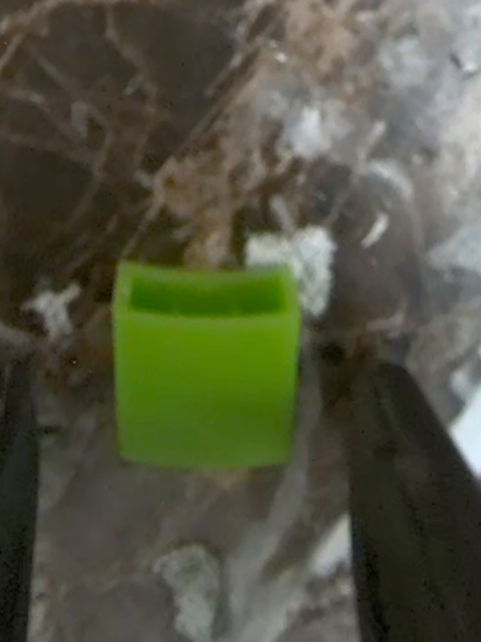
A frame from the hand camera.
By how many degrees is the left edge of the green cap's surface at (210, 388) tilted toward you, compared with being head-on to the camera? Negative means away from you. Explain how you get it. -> Normal (right, down, forward): x=0.03, y=0.58, z=-0.81
Result: 0
